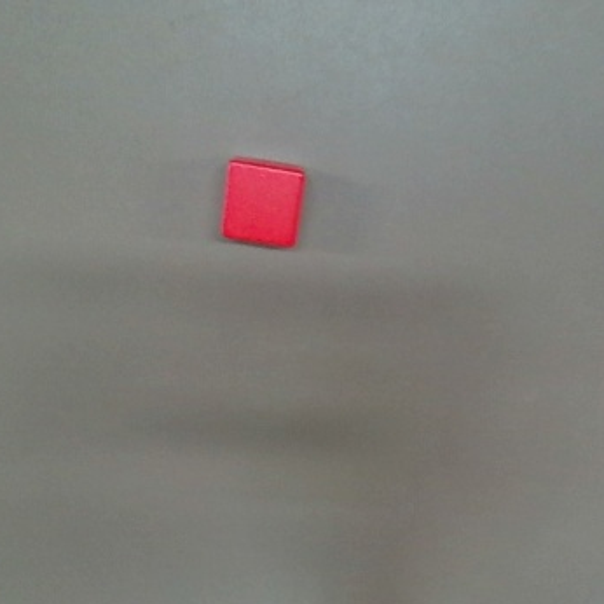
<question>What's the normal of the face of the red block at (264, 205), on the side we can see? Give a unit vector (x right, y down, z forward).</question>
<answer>(0.02, 0.25, -0.97)</answer>
